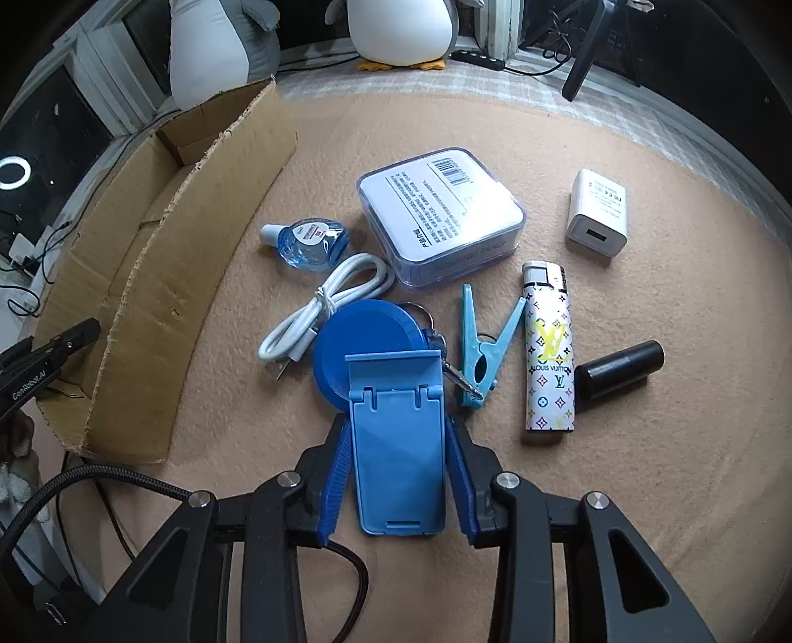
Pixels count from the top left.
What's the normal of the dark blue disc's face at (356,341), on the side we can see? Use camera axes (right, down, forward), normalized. [-0.15, -0.31, -0.94]
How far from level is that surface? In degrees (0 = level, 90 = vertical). 5°
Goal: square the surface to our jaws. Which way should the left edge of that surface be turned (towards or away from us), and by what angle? Turn it towards us by 9°
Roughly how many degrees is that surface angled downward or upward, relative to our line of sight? Up by 15°
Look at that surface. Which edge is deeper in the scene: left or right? Left
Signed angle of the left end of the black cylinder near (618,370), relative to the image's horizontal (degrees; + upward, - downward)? -23
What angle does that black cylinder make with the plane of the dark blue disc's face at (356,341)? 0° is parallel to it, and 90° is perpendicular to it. 2°
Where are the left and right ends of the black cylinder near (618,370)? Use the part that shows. (572,389) and (663,350)
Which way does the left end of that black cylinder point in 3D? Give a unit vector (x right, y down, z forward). [-0.97, 0.26, 0.03]
